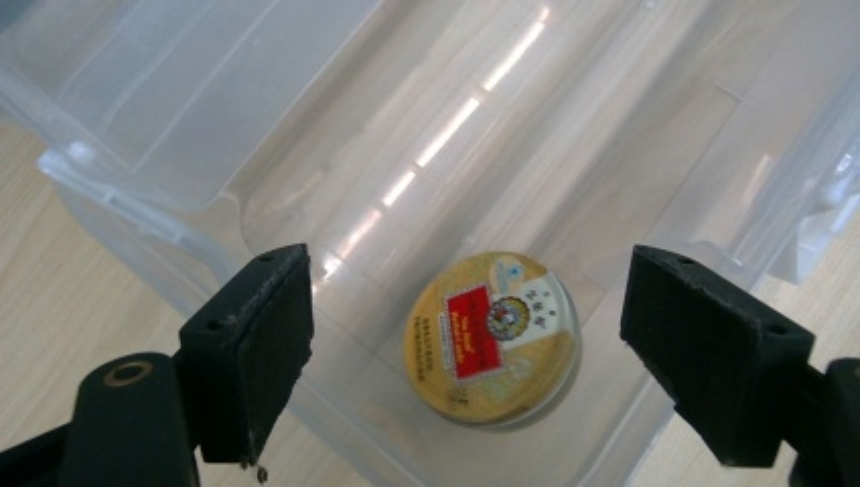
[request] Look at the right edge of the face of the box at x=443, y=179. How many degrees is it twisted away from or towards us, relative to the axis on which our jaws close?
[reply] Towards by 4°
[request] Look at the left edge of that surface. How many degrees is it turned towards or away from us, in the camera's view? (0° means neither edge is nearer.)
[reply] Away by 2°
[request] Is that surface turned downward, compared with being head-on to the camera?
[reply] No
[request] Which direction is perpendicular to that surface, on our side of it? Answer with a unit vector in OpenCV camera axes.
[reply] x=-0.06, y=-0.19, z=-0.98
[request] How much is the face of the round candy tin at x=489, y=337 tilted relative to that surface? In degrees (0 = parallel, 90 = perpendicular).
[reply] 21°
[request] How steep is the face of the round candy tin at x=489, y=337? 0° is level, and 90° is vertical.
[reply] 21°
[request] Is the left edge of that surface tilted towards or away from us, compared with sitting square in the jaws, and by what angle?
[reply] Away by 21°
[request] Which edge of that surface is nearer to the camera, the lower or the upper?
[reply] Lower
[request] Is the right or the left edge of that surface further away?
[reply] Left
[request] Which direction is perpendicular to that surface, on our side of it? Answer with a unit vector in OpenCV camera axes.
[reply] x=-0.36, y=-0.38, z=-0.86
